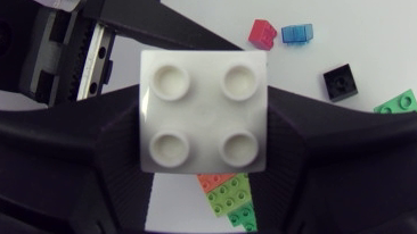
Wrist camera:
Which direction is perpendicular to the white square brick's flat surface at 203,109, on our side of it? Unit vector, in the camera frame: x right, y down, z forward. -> [0.05, 0.21, -0.98]
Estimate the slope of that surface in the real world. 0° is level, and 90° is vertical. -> 47°.
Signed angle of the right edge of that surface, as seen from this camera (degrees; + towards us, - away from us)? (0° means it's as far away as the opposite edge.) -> -2
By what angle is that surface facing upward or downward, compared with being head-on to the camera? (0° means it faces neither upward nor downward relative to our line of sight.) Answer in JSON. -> {"direction": "down", "degrees": 11}
